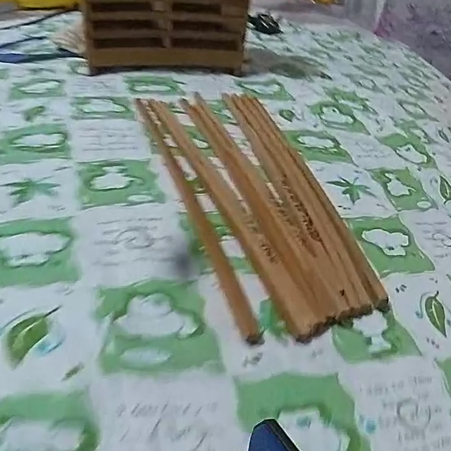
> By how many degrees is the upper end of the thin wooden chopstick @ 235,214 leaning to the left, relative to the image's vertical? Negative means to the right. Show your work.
Ends: upper 150,99; lower 308,337
Result: 33
